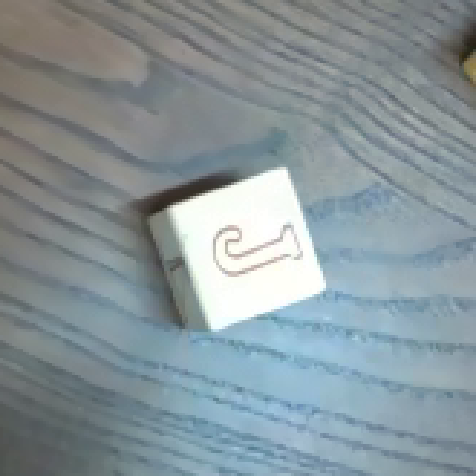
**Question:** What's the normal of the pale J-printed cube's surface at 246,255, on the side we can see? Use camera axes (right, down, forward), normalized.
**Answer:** [0.23, -0.08, -0.97]

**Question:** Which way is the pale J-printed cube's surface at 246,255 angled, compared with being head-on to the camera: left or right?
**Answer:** right

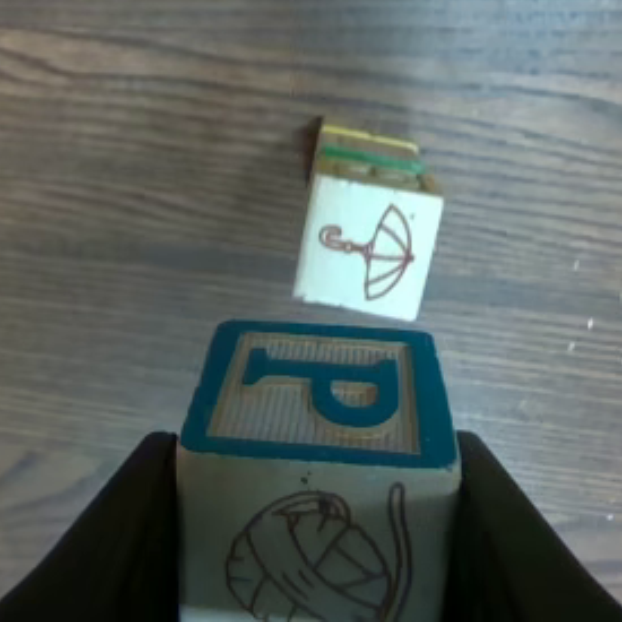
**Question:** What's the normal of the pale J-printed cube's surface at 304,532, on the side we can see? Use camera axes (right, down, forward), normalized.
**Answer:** [-0.06, 0.34, -0.94]

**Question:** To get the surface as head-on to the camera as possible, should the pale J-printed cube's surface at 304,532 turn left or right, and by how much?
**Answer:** turn it 5 deg right

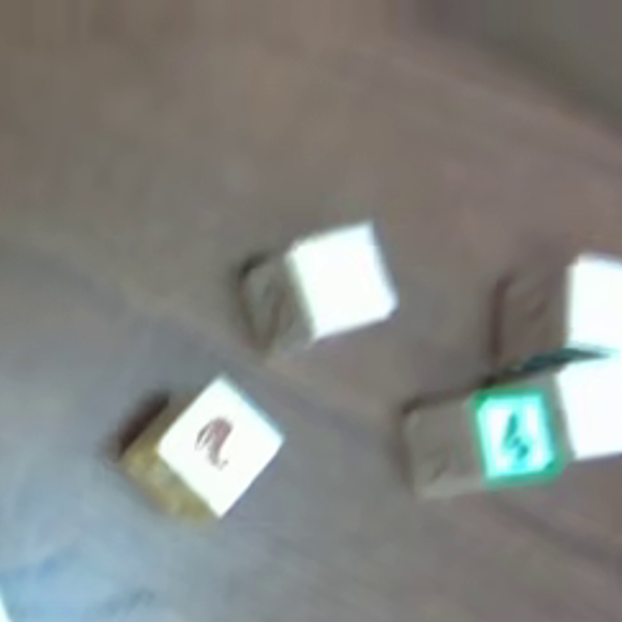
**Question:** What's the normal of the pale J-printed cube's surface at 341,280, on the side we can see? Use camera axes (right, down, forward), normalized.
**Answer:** [0.53, -0.25, -0.81]

